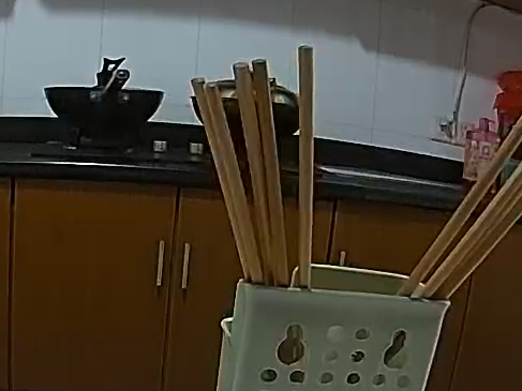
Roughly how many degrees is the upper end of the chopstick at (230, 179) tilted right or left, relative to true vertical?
20° left

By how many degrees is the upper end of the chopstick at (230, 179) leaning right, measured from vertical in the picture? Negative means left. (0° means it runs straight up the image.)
-15

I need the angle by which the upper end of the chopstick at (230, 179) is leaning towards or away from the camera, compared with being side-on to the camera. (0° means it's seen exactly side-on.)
26° towards

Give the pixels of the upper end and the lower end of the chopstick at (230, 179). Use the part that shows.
(202, 76) and (256, 283)

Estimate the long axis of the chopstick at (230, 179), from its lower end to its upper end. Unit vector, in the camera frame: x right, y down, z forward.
(-0.19, -0.87, -0.46)

